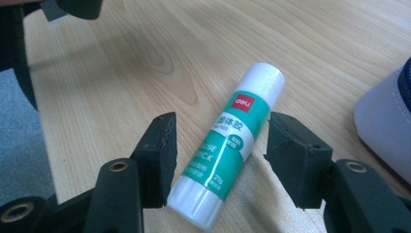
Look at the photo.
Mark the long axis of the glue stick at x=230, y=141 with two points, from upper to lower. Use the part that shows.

x=272, y=65 and x=187, y=219

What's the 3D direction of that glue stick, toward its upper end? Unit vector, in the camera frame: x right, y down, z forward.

[0.50, -0.78, 0.37]

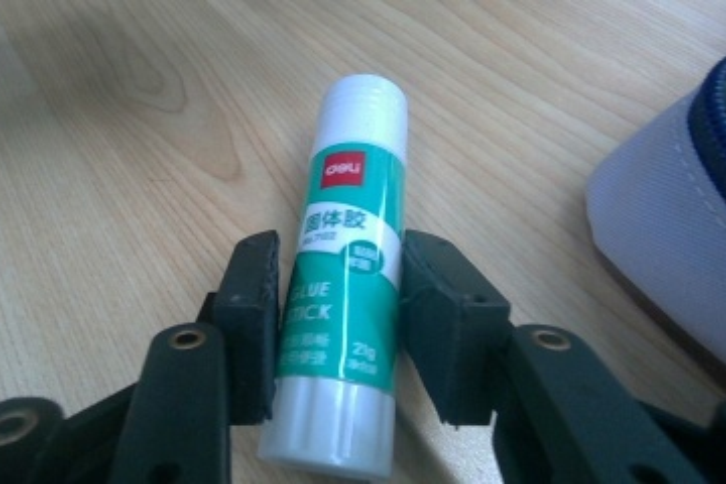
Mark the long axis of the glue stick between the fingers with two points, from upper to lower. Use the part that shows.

x=369, y=75 and x=324, y=472

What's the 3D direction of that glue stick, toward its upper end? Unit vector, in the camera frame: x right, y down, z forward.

[0.09, -0.88, 0.46]

